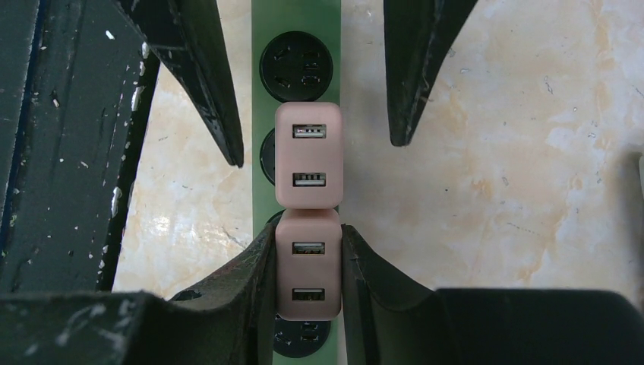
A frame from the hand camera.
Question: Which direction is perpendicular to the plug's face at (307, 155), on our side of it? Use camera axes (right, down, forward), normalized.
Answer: x=0.04, y=0.05, z=-1.00

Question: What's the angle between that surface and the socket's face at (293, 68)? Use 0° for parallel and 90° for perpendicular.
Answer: 2°.

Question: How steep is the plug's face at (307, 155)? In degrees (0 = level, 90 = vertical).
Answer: 2°.

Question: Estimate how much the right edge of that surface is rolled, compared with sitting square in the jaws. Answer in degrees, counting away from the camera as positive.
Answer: 2

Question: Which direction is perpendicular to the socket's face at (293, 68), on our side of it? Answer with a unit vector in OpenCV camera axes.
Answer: x=0.01, y=0.03, z=-1.00

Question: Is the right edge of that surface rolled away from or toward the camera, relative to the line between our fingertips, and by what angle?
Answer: 0°.

